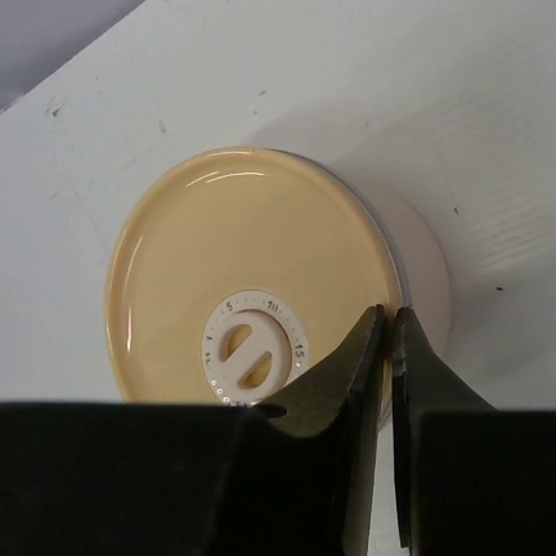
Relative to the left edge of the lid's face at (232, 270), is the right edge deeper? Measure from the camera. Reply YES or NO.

NO

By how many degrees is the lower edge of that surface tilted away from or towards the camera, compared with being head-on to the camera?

2 deg away.

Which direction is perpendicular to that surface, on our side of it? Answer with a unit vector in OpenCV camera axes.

(-0.56, 0.04, -0.83)

